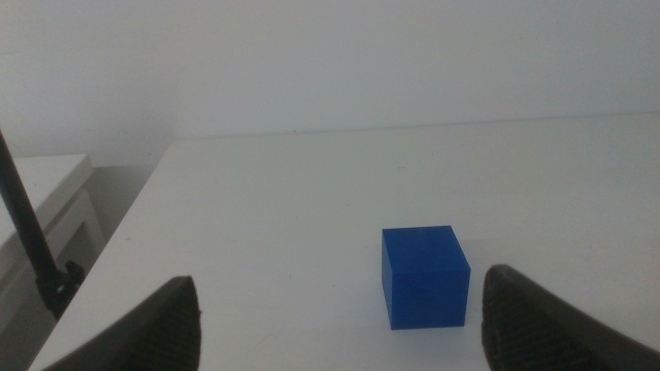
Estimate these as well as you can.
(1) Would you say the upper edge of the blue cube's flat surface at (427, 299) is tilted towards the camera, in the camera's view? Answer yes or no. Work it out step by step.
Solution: Normal (right, down, forward): (0.01, 0.55, -0.83)
Result: Yes.
